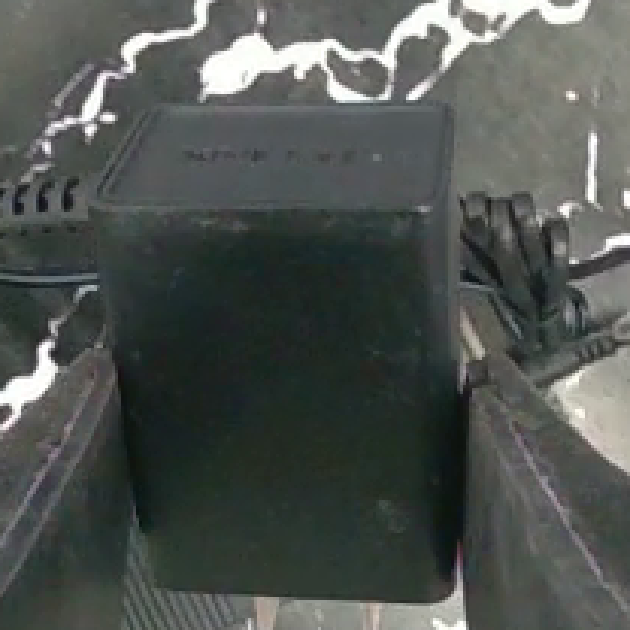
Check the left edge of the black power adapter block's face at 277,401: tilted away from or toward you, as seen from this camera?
away from me
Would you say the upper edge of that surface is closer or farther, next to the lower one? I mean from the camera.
closer
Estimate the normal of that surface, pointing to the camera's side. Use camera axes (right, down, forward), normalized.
x=-0.16, y=0.50, z=-0.85
